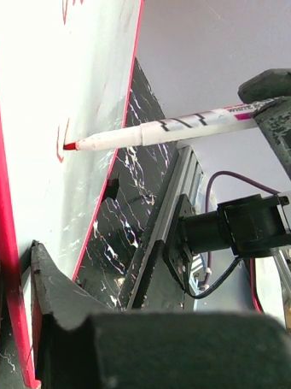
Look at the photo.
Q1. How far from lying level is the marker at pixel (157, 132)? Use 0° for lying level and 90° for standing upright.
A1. 67 degrees

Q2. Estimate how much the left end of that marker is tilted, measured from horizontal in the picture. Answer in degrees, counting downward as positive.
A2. 10

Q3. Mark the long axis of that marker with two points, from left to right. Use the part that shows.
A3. (64, 148) and (274, 112)

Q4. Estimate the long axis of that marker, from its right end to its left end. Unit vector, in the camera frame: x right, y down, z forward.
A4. x=-0.99, y=0.11, z=0.03

